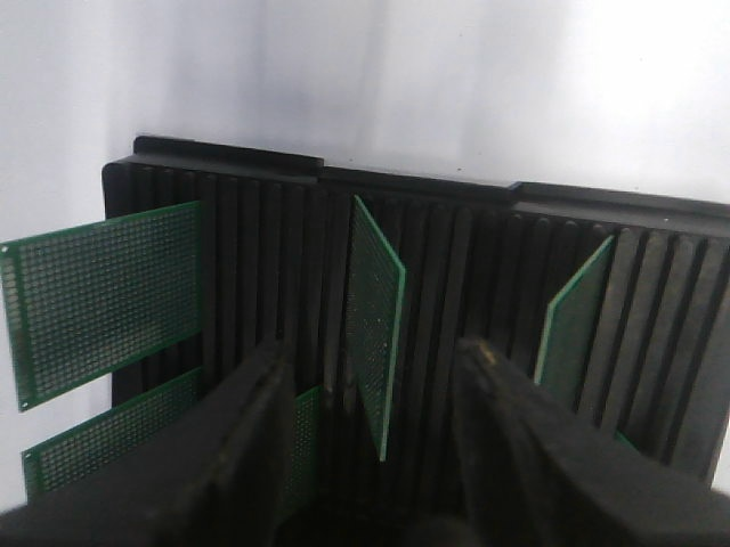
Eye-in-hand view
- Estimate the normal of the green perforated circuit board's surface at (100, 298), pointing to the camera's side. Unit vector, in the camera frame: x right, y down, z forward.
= x=0.82, y=0.25, z=-0.51
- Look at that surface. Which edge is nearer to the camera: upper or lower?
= The upper edge
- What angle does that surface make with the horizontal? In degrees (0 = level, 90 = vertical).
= 69°
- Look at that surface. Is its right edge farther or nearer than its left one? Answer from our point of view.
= Farther
